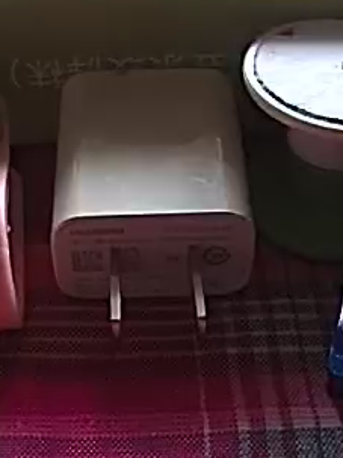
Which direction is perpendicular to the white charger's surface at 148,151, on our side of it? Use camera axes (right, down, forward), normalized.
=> x=-0.02, y=-0.72, z=-0.70
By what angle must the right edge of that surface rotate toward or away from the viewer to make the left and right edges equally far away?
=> Turn it 3° away from the viewer
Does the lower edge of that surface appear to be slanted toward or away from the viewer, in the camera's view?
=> Toward the viewer
